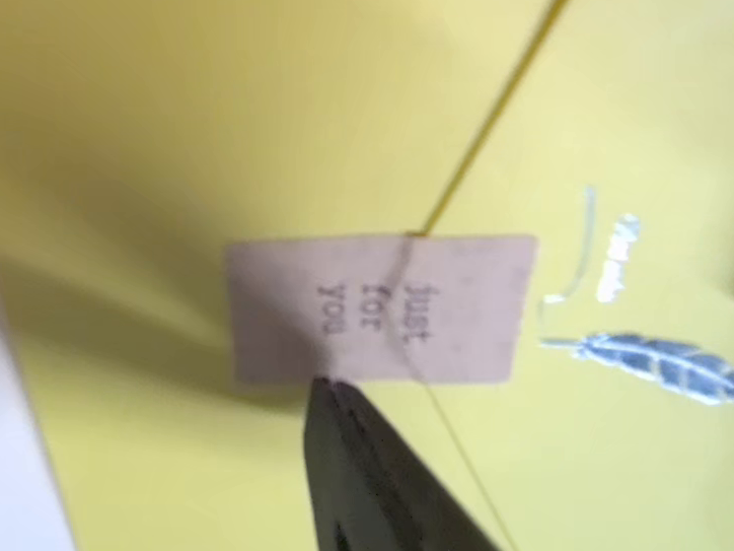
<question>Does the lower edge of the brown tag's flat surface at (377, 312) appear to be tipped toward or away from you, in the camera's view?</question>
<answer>away from me</answer>
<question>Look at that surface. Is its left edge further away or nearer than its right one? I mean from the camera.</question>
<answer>nearer</answer>
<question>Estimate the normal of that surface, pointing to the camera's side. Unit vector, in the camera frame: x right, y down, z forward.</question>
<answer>x=0.24, y=0.66, z=-0.71</answer>
